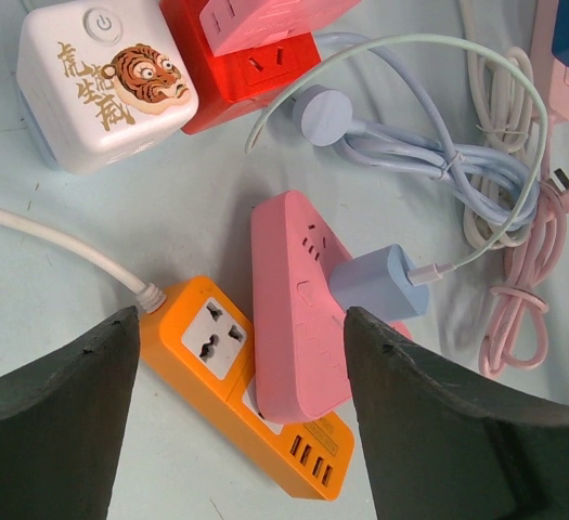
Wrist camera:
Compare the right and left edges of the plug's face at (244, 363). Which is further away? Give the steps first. Normal (right, down, forward): [0.68, -0.23, -0.69]
Result: Right
